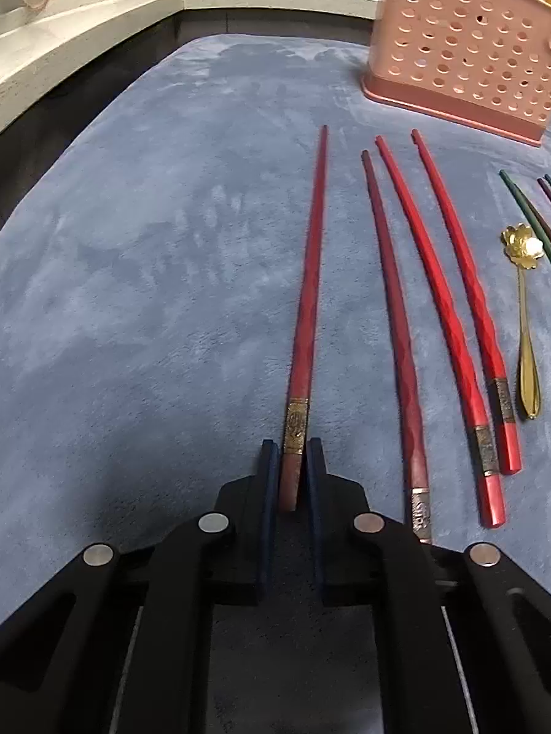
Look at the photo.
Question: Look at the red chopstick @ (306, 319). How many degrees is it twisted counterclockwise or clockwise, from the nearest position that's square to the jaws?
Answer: 8° clockwise.

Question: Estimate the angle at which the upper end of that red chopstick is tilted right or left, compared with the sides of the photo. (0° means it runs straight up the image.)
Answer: 6° right.

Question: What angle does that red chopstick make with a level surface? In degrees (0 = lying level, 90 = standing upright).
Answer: 1°.

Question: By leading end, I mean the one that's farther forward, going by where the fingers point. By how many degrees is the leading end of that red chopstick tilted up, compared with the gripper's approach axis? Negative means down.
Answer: 46

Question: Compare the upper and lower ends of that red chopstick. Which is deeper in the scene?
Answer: Upper.

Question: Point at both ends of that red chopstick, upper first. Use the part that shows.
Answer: (324, 127) and (286, 512)

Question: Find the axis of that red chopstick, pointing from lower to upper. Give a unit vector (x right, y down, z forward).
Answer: [0.12, -0.89, 0.44]

